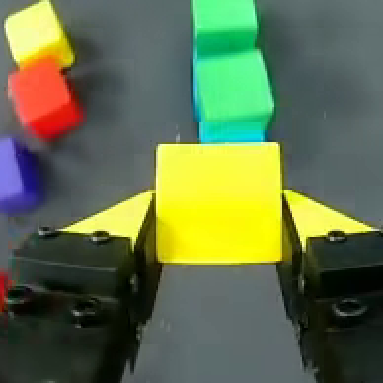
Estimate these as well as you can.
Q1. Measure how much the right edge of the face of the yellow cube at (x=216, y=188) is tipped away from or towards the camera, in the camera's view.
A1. Towards the camera by 3°.

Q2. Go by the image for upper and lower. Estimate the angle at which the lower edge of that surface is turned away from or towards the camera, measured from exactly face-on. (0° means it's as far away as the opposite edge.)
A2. Towards the camera by 25°.

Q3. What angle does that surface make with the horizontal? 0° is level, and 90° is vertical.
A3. 16°.

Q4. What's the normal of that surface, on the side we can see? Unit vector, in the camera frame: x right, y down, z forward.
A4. x=-0.10, y=-0.41, z=-0.91

